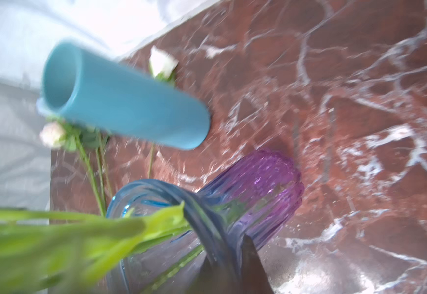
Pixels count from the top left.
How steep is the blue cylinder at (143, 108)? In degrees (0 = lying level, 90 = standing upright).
87 deg
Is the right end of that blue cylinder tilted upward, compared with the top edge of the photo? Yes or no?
no
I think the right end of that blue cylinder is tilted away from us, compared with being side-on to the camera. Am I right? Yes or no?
yes
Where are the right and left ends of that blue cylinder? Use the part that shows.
(208, 132) and (43, 73)
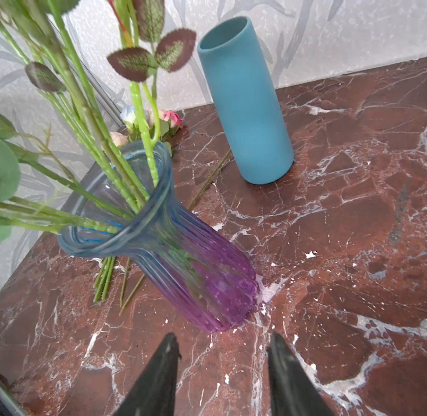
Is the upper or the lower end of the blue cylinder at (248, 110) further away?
the lower end
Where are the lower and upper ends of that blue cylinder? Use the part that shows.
(273, 181) and (217, 25)
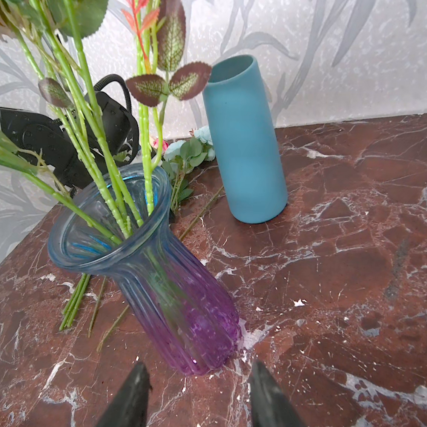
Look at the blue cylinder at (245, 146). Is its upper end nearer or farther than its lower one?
nearer
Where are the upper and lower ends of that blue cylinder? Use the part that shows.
(223, 60) and (264, 221)
